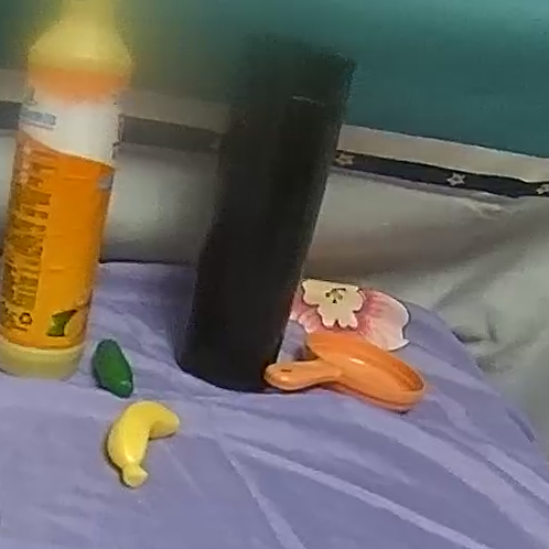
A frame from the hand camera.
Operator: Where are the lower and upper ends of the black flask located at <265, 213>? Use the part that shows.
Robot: <221, 388> and <303, 41>
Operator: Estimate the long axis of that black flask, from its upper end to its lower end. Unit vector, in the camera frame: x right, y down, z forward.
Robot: [-0.27, 0.93, 0.26]
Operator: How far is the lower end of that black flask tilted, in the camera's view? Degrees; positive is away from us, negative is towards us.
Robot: 11
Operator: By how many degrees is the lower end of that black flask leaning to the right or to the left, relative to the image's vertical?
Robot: 13 degrees left.
